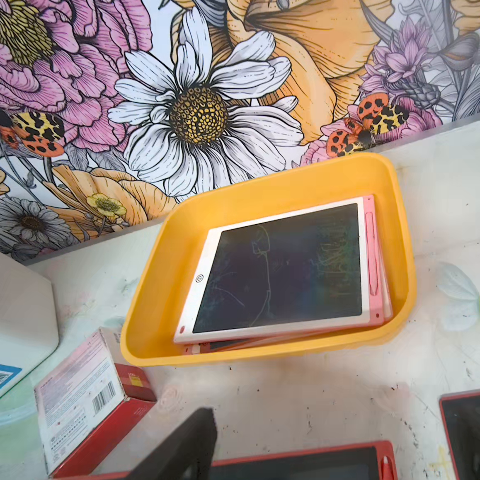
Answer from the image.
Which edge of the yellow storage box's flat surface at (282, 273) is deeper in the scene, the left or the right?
left
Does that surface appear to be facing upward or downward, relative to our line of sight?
up
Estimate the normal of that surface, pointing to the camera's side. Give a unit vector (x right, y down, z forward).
x=-0.50, y=-0.59, z=-0.63
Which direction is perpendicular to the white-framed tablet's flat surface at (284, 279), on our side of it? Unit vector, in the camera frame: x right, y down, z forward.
x=-0.51, y=-0.59, z=-0.63
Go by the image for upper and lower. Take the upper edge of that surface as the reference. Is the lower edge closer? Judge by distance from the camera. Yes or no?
yes
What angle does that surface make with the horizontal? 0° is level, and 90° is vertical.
2°
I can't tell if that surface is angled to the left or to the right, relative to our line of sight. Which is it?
left
